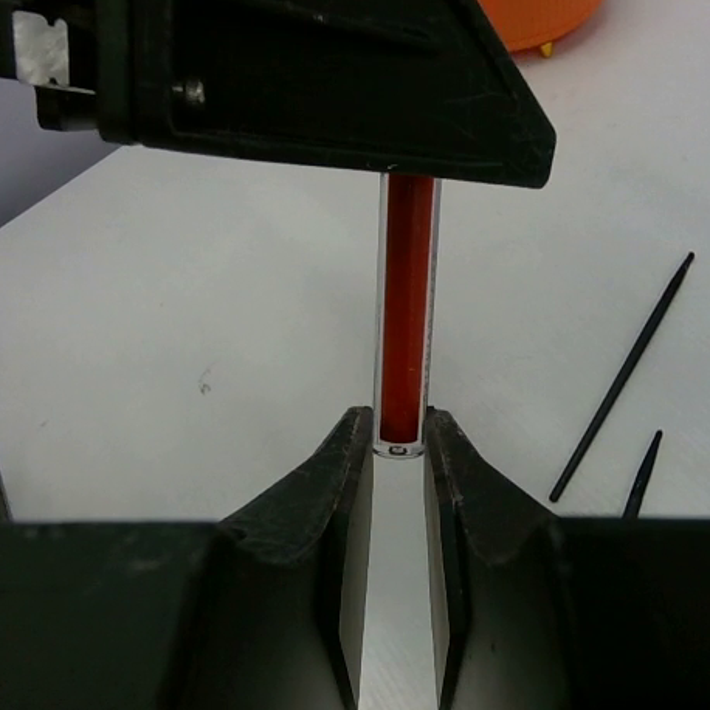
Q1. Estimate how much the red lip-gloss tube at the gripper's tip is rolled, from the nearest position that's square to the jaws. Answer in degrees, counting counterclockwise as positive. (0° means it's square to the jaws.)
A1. -6

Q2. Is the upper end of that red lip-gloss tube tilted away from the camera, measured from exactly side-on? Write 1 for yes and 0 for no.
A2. 0

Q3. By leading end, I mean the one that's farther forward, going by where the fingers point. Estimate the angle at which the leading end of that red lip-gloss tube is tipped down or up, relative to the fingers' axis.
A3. 52° up

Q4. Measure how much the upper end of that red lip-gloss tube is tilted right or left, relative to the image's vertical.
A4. 4° right

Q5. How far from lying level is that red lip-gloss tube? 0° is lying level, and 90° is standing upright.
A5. 40°

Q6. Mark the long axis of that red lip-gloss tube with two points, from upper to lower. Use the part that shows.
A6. (x=415, y=176) and (x=395, y=458)

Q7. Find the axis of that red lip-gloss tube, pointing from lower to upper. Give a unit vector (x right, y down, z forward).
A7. (0.05, -0.97, -0.22)

